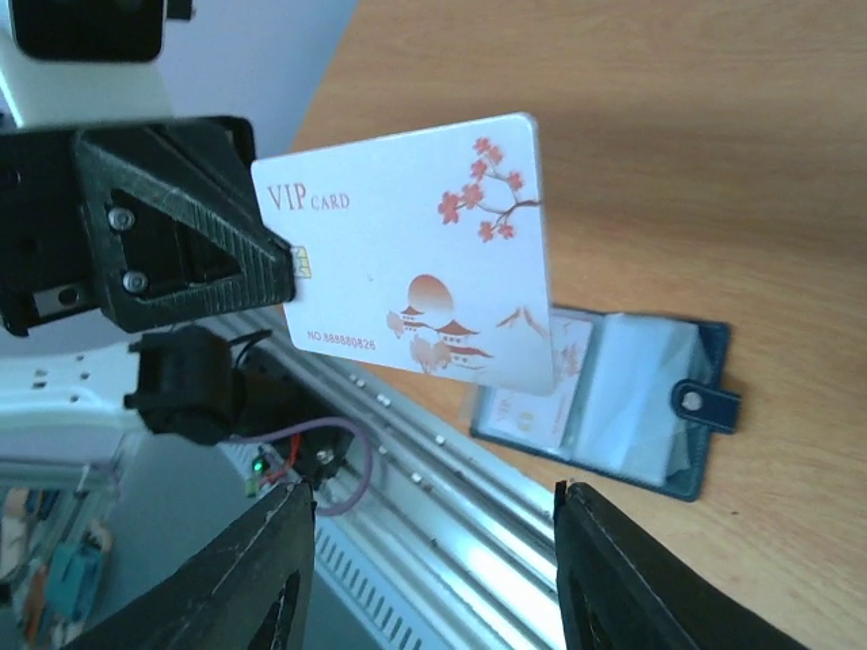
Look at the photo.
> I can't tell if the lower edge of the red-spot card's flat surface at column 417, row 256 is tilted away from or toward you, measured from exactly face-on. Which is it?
Away
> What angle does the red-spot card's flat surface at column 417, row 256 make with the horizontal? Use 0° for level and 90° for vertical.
36 degrees
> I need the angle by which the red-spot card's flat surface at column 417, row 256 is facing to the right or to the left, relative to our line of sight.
Left by 39 degrees
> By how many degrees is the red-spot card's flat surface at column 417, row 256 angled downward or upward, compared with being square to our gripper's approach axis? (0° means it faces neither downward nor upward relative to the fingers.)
0 degrees
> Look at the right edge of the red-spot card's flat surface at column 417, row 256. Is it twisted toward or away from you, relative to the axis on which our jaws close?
Toward
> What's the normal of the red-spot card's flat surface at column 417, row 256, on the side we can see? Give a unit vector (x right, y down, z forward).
x=-0.59, y=0.36, z=-0.72
